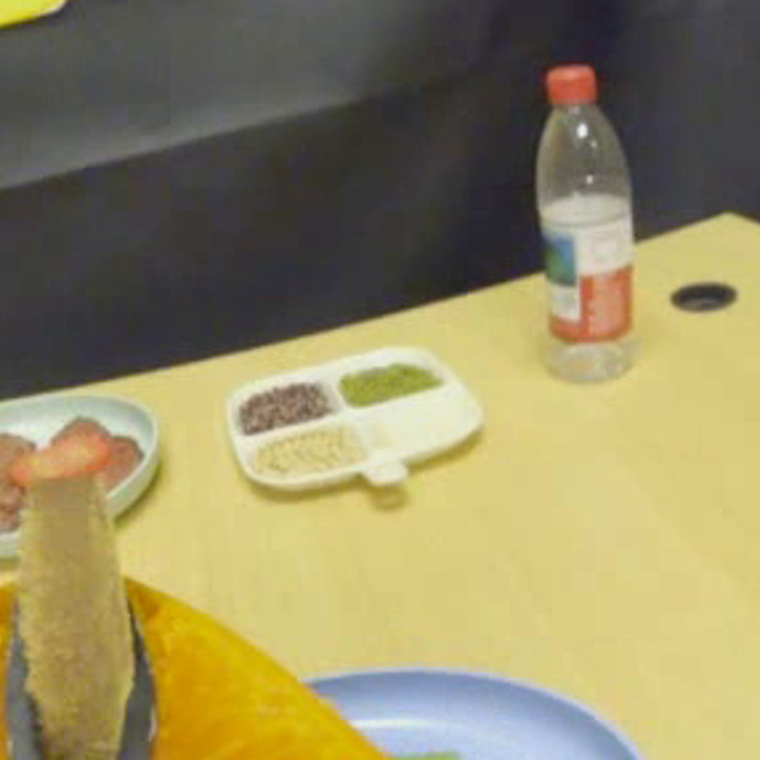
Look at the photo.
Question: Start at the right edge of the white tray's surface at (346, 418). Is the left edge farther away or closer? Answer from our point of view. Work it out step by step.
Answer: Normal (right, down, forward): x=-0.16, y=-0.85, z=-0.50
Result: farther away

